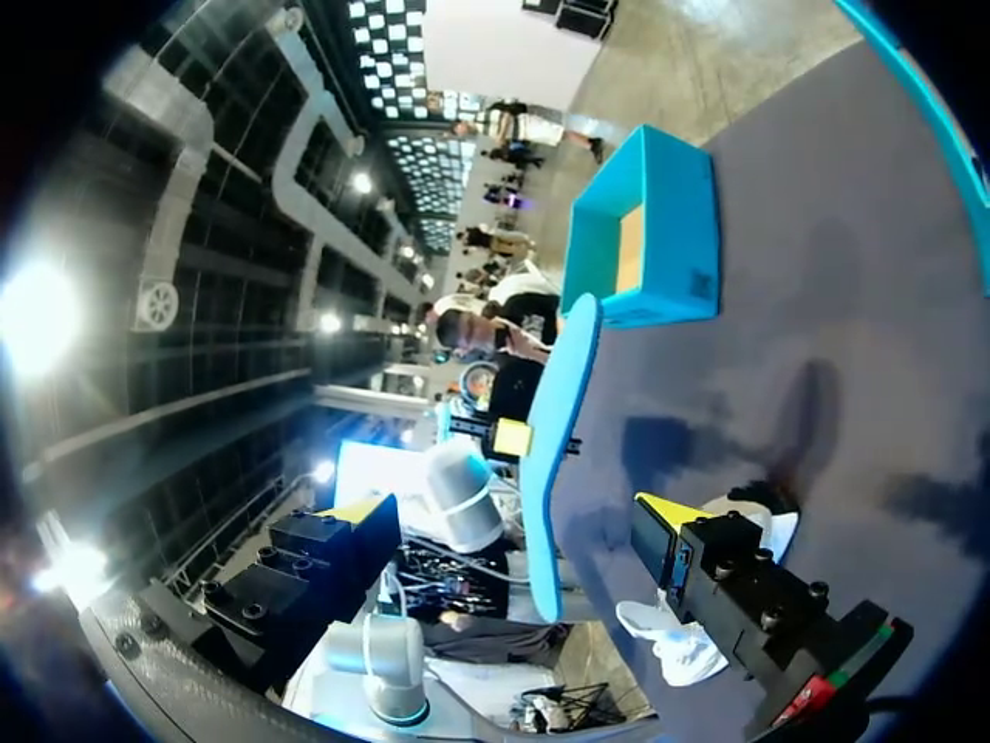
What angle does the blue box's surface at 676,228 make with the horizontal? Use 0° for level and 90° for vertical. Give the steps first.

Normal (right, down, forward): [0.11, 0.06, -0.99]
Up: [-0.99, -0.12, -0.11]
Result: 90°

